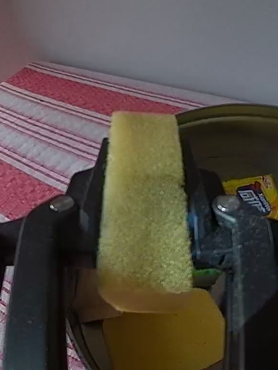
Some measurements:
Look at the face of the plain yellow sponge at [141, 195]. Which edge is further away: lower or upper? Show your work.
Normal (right, down, forward): x=0.01, y=-0.60, z=-0.80
Result: Upper
